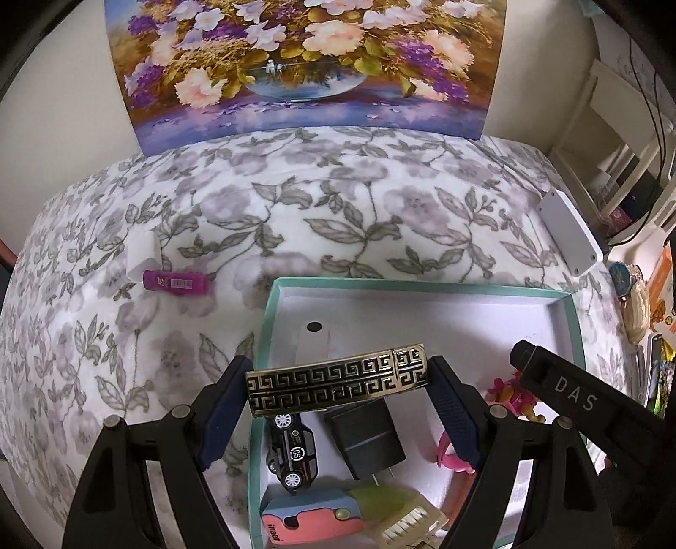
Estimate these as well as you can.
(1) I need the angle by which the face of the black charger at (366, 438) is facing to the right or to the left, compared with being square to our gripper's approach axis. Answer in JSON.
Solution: {"direction": "right", "degrees": 3}
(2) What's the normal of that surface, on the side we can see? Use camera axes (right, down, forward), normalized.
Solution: [0.06, -0.39, -0.92]
